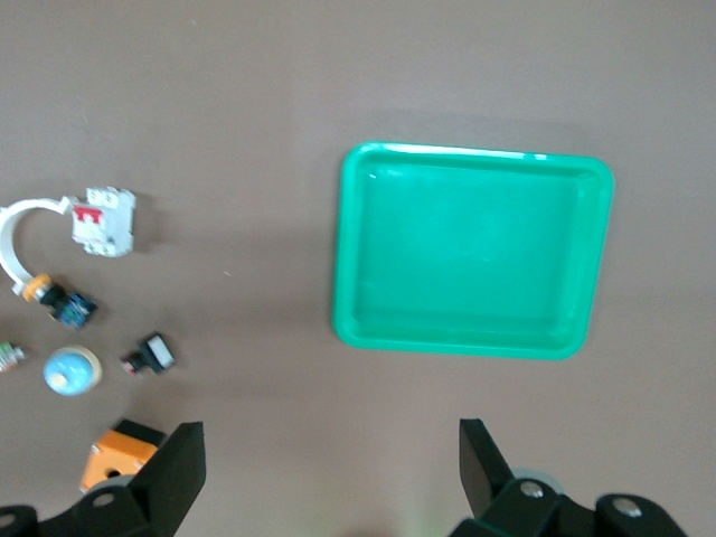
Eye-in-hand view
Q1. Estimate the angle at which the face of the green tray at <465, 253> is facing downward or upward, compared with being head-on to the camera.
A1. 11° downward

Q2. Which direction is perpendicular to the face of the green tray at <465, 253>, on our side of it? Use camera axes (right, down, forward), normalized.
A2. [-0.02, 0.21, -0.98]

